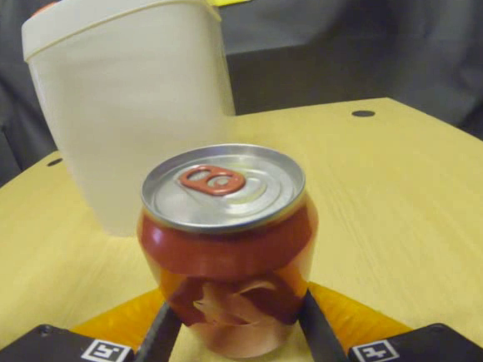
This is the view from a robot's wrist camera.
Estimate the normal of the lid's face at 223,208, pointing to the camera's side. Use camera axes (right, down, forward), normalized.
(-0.08, -0.77, -0.63)
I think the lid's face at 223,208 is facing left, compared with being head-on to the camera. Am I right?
Yep.
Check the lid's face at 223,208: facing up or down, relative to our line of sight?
Up.
